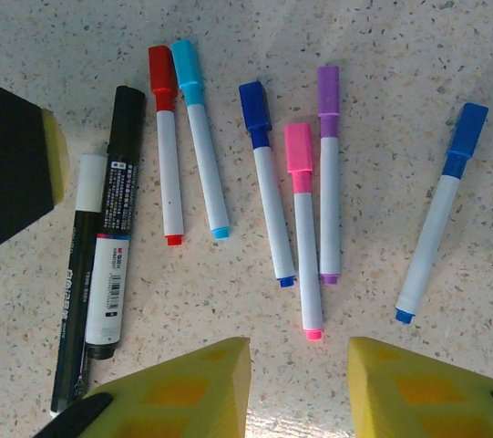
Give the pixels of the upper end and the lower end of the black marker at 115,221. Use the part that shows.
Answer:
132,87 and 100,359
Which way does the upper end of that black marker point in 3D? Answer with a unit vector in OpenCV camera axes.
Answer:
x=0.10, y=-0.99, z=0.04
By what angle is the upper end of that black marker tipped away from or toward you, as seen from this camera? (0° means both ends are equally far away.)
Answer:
0 degrees
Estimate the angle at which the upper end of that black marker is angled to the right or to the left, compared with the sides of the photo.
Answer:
To the right by 7 degrees
